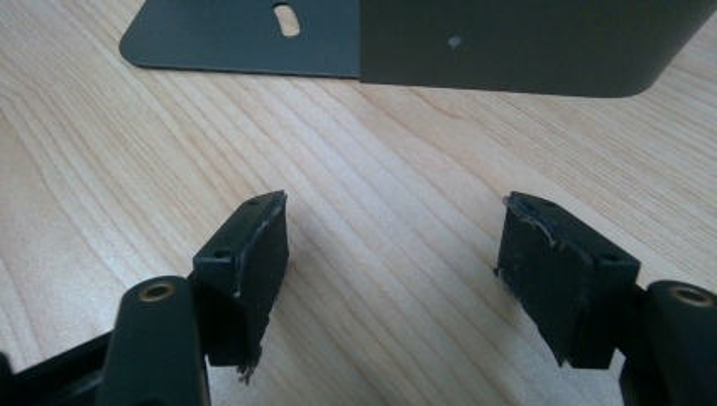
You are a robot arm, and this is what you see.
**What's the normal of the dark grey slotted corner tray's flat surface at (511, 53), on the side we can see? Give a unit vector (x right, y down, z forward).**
x=-0.06, y=0.86, z=-0.51

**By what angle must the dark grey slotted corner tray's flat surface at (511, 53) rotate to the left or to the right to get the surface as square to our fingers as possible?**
turn it 5 degrees to the right

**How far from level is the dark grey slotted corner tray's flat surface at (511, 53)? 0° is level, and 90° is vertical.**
88 degrees

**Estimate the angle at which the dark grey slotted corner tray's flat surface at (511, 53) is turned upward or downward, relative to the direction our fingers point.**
41 degrees downward

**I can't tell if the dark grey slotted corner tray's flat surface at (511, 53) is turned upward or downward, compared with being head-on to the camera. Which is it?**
downward

